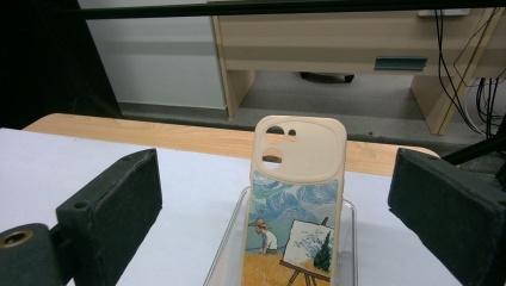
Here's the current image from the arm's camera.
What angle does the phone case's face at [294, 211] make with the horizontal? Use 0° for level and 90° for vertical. 45 degrees.
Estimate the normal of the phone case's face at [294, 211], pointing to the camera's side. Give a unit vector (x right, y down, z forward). x=-0.25, y=-0.16, z=-0.96
